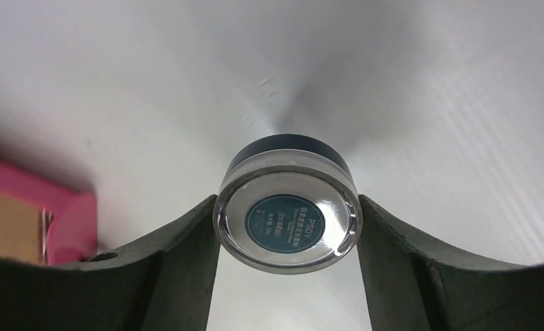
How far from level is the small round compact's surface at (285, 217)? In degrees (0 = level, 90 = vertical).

12 deg

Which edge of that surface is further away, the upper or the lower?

lower

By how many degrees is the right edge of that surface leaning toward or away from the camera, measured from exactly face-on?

5 deg toward

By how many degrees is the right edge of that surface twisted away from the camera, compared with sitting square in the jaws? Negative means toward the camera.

-3

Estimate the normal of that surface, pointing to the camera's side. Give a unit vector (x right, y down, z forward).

x=-0.10, y=0.48, z=-0.87

